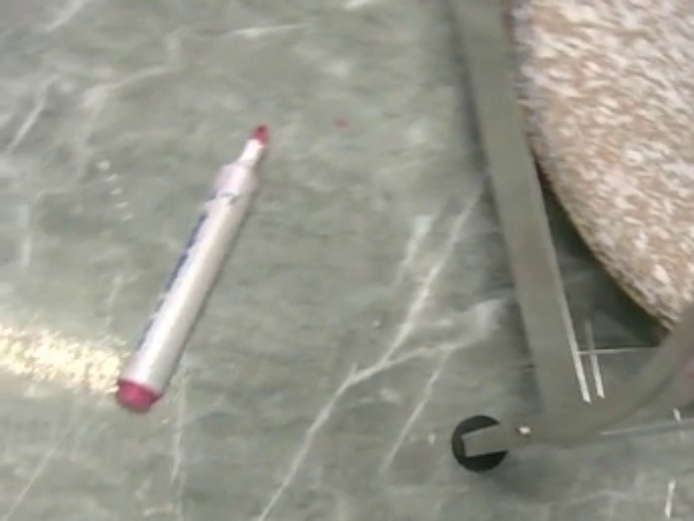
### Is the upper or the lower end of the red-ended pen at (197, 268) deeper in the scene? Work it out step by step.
Ends: lower (131, 411); upper (263, 126)
Axis, upper to lower (right, down, forward): (-0.38, 0.85, -0.36)
Result: upper

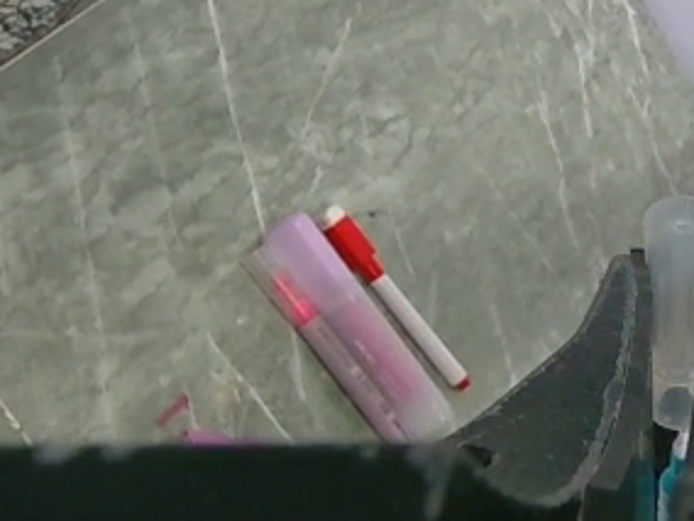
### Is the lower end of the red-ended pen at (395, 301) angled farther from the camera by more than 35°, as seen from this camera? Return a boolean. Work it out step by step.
Ends: lower (465, 389); upper (324, 211)
Axis, upper to lower (right, down, forward): (0.59, 0.78, 0.19)
Result: false

